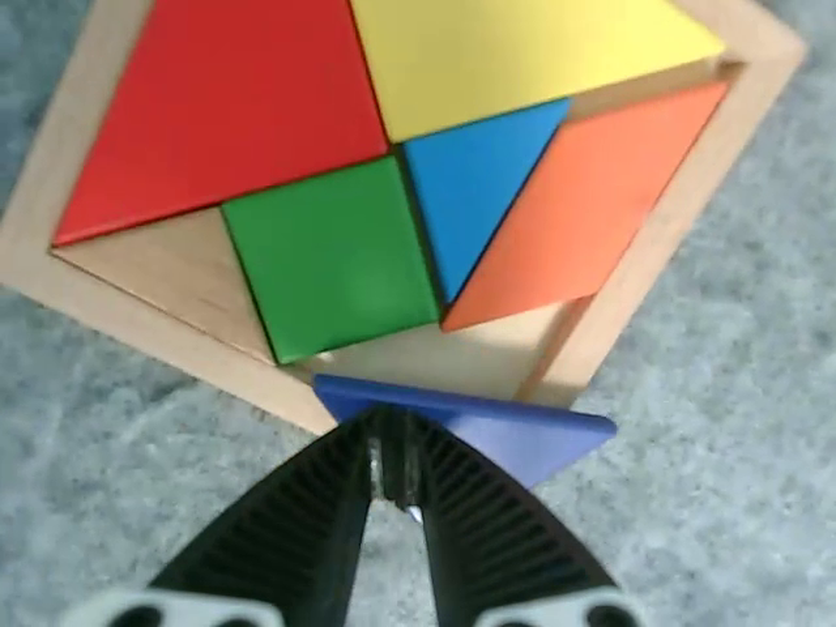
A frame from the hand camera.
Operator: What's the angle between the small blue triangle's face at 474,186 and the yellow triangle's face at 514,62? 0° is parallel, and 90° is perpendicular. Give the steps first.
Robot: Normal (right, down, forward): x=0.07, y=0.25, z=-0.97
Other normal: x=0.08, y=0.23, z=-0.97
Result: 1 degree
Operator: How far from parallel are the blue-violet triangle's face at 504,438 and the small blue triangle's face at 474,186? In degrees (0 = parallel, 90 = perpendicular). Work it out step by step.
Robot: Normal (right, down, forward): x=-0.08, y=0.39, z=-0.92
Other normal: x=0.07, y=0.25, z=-0.97
Result: 12 degrees
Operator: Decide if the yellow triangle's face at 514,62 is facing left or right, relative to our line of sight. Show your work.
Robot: Normal (right, down, forward): x=0.08, y=0.23, z=-0.97
Result: right
